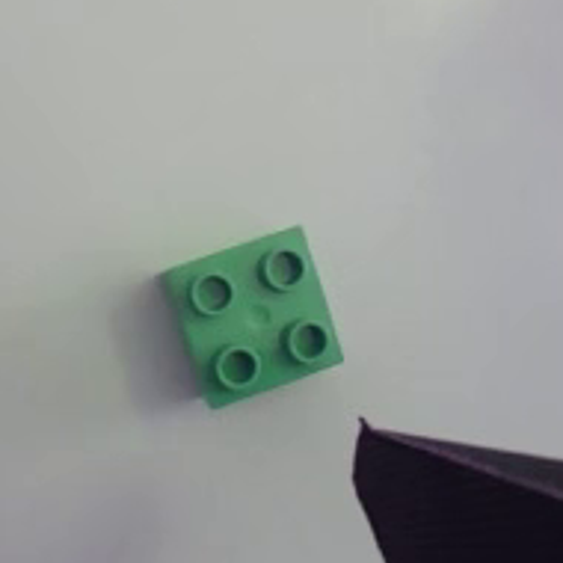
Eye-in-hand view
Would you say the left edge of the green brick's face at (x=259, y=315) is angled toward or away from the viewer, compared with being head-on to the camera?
Toward
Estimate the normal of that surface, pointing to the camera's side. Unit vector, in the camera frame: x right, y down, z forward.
(0.21, -0.04, -0.98)
